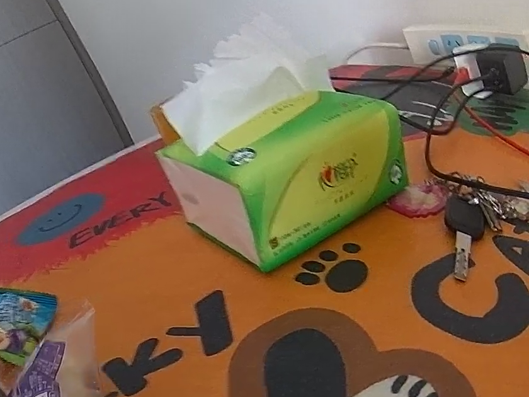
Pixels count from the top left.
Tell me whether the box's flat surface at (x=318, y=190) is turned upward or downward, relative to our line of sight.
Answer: Down
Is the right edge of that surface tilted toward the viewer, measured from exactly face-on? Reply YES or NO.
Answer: NO
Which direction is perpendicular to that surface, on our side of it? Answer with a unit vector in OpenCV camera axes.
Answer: x=0.57, y=0.22, z=-0.79
